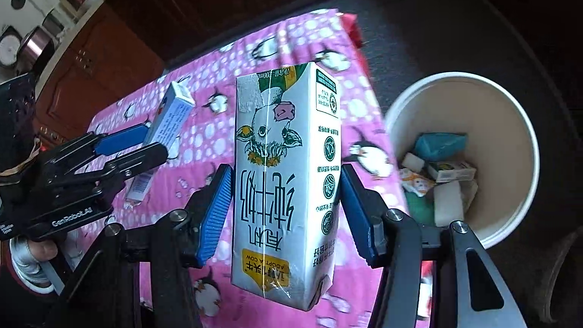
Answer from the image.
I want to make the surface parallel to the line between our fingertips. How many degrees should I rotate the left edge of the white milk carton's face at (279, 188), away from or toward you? Turn it 31° toward me.
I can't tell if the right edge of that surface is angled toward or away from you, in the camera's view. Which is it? Toward.
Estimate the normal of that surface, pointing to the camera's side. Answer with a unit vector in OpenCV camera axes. [-0.48, -0.08, -0.88]
